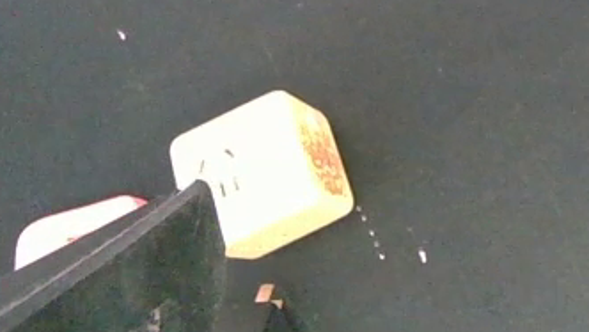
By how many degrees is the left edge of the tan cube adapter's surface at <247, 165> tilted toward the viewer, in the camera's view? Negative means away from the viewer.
-29

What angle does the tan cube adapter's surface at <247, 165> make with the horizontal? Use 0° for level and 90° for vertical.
2°

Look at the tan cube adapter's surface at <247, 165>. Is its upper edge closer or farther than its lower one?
farther

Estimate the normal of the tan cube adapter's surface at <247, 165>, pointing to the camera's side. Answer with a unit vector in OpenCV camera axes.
(-0.43, -0.21, -0.88)

